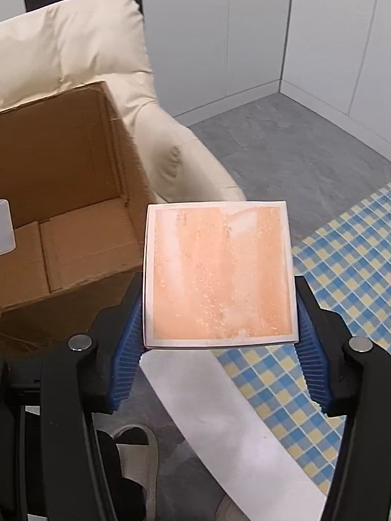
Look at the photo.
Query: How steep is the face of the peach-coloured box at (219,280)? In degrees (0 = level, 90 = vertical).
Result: 19°.
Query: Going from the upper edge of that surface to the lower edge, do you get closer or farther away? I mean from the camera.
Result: Closer.
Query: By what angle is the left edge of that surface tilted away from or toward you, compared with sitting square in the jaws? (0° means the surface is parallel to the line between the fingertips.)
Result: 0°.
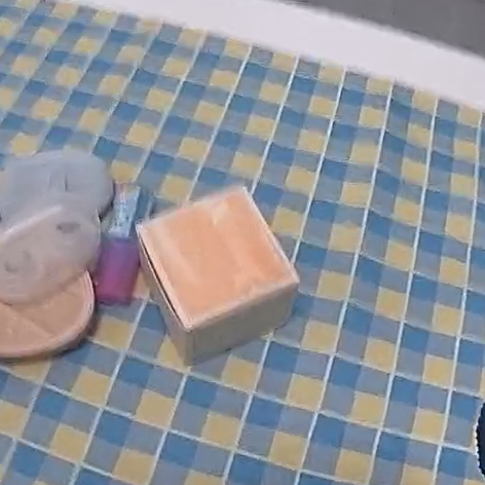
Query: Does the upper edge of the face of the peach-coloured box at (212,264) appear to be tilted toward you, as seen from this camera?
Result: No.
